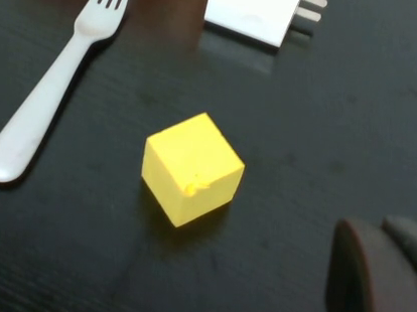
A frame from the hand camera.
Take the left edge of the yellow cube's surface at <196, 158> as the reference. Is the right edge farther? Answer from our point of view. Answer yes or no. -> yes
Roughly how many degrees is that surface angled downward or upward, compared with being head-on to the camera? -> 30° upward
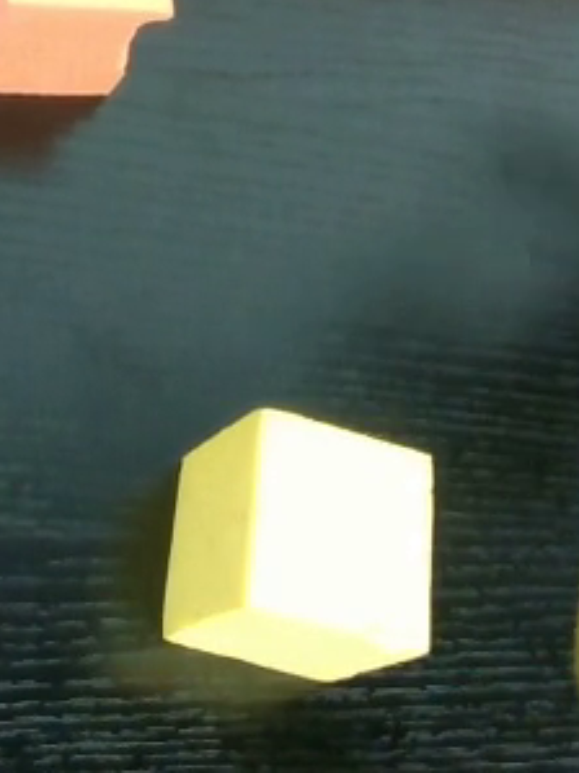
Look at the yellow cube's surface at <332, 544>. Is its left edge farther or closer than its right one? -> closer
